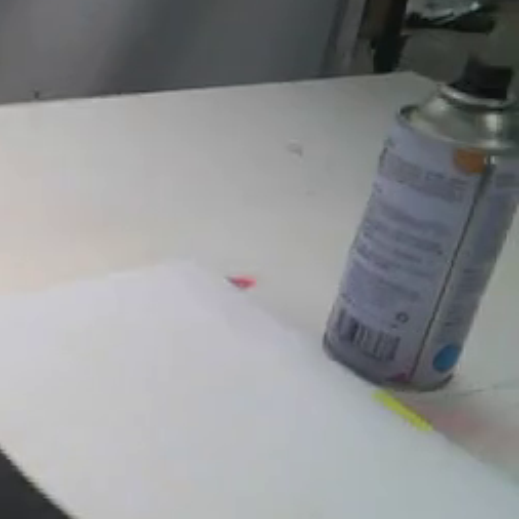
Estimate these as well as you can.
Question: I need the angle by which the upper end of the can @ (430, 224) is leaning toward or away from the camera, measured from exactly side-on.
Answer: 21 degrees toward the camera

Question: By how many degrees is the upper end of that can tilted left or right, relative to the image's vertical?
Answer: 16 degrees right

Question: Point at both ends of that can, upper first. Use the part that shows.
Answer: (476, 60) and (385, 384)

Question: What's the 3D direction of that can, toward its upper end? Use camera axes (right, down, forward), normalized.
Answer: x=0.19, y=-0.89, z=-0.41

